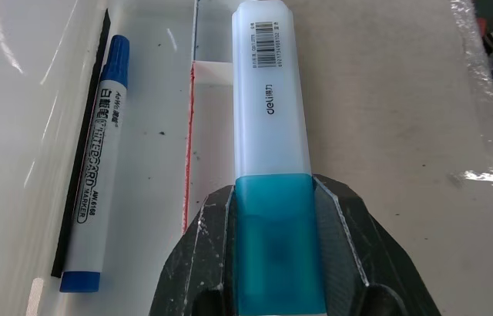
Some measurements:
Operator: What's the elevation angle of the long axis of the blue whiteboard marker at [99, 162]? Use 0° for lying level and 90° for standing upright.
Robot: 2°
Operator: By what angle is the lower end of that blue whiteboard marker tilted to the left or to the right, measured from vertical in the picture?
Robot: 10° to the left
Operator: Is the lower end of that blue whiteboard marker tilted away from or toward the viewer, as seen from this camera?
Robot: toward the viewer
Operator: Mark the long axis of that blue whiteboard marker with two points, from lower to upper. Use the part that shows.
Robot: [77, 292] and [122, 36]
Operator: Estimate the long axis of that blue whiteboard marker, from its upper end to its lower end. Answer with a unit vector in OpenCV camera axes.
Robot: [0.01, 0.91, -0.42]
